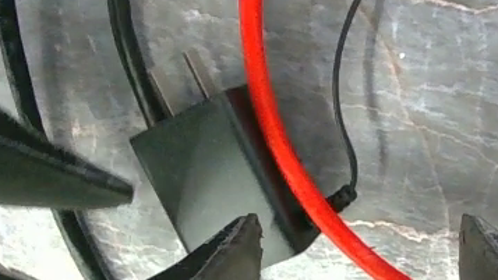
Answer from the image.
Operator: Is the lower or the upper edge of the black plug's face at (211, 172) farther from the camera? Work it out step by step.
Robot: Normal (right, down, forward): x=-0.41, y=0.19, z=-0.89
Result: The lower edge.
